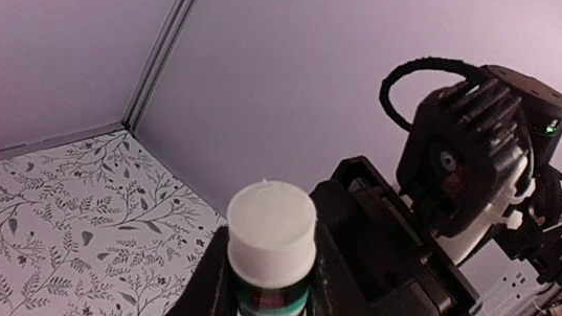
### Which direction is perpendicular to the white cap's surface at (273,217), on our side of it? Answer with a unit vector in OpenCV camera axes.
x=-0.07, y=-0.62, z=-0.78

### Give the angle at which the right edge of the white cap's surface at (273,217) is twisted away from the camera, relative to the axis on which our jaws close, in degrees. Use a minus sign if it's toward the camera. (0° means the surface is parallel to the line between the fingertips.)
-5

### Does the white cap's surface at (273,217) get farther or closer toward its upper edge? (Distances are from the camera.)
Farther.

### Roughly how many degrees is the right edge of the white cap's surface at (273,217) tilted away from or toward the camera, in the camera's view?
Toward by 6 deg.

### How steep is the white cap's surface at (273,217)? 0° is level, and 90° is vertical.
40 deg.

